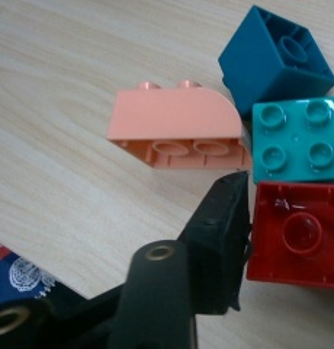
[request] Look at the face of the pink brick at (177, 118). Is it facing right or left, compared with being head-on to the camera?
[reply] Left
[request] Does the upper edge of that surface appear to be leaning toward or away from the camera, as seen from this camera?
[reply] Away
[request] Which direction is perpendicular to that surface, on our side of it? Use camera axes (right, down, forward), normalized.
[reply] (-0.45, -0.24, -0.86)
